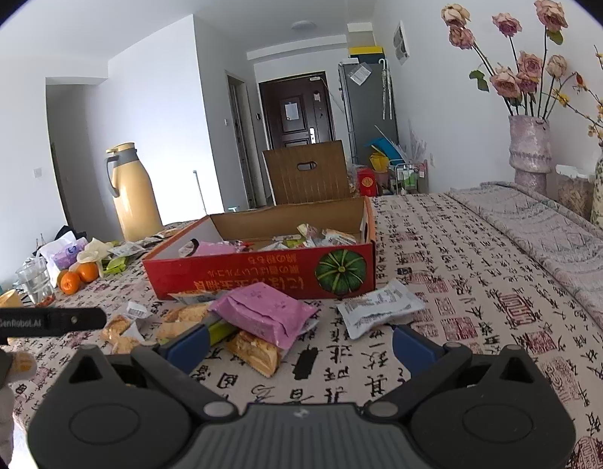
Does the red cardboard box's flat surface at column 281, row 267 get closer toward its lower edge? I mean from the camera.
no
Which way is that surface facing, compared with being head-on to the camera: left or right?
left
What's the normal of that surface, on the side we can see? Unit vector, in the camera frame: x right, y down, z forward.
(-0.17, 0.38, -0.91)
